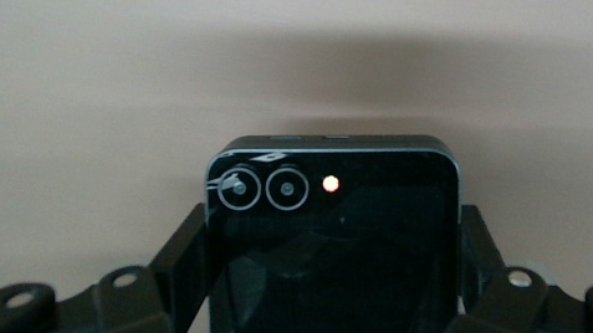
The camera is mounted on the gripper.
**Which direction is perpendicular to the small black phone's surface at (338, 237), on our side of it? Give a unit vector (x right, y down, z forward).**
x=-0.11, y=0.28, z=-0.95

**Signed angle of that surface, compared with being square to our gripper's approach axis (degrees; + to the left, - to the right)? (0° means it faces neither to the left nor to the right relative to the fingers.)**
-2

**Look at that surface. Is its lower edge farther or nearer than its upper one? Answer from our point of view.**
Farther

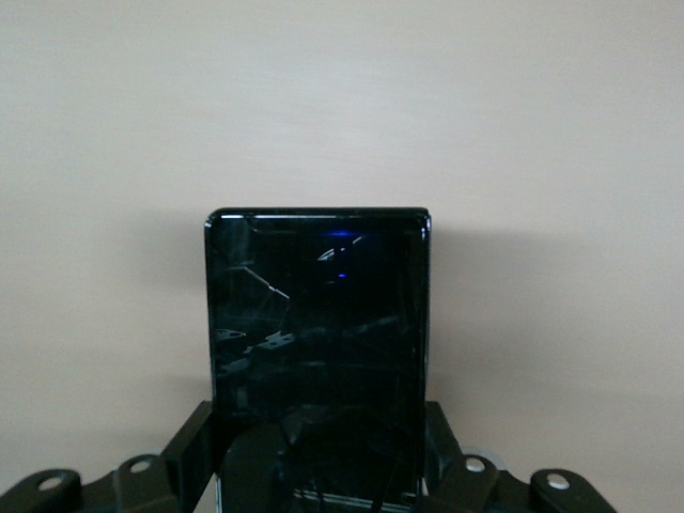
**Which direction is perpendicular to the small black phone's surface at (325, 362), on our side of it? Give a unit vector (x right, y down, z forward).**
x=-0.08, y=0.08, z=-0.99

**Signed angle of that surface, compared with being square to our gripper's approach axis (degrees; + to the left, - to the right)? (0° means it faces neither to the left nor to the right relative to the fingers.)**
4

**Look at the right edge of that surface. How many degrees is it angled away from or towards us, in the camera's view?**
7 degrees towards us

